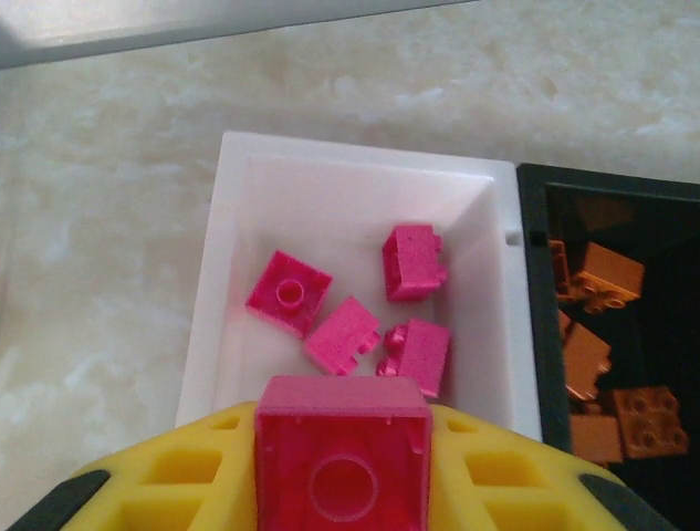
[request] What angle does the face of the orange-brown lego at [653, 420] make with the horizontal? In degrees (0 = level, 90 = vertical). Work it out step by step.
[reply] Normal (right, down, forward): (0.09, -0.31, -0.95)
Up: (0.14, -0.32, -0.94)
Result: 3 deg.
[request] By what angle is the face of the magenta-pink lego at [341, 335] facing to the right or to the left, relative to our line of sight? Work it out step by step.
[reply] Normal (right, down, forward): (0.13, -0.26, -0.96)
Result: 6 deg to the right.
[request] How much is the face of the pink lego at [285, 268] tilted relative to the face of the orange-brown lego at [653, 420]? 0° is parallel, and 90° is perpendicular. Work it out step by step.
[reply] Normal (right, down, forward): (0.10, -0.20, -0.97)
Other normal: (0.09, -0.31, -0.95)
Result: 6 deg.
